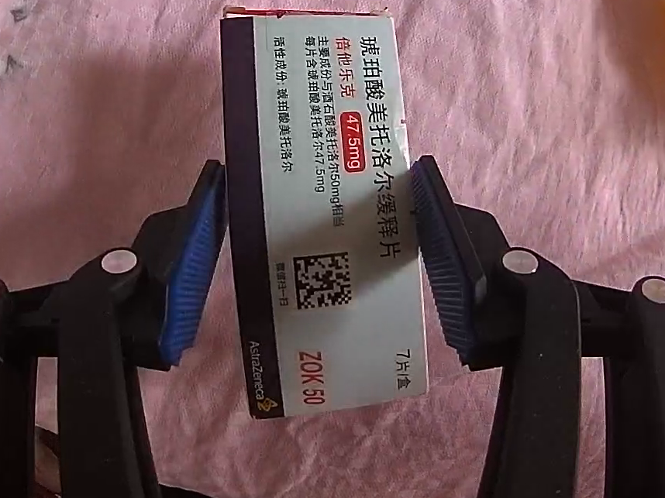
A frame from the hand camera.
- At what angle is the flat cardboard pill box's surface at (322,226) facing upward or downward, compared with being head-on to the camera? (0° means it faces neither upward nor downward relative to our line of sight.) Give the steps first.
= Normal (right, down, forward): [0.21, 0.11, -0.97]
Result: 4 degrees down
